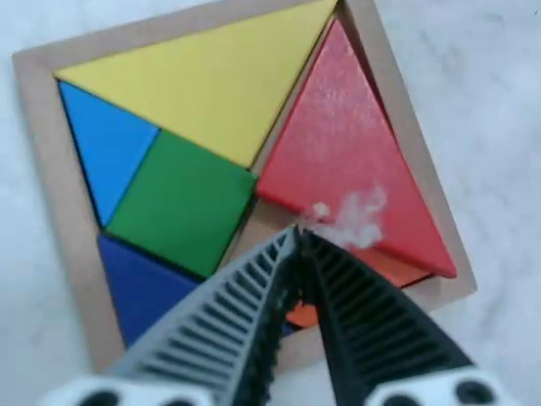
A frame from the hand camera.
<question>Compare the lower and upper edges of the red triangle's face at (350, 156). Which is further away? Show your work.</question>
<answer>Normal (right, down, forward): x=0.03, y=-0.16, z=-0.99
Result: upper</answer>
